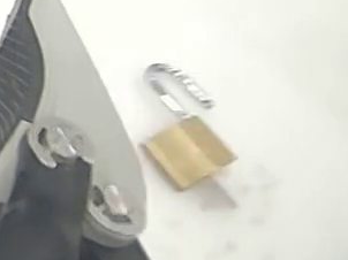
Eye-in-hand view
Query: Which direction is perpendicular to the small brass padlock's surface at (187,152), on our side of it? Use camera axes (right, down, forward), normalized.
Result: x=0.41, y=-0.46, z=-0.79
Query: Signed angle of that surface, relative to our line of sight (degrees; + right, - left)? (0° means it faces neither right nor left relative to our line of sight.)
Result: 28
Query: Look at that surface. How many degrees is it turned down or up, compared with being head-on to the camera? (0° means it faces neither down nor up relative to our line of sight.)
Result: Up by 29°.
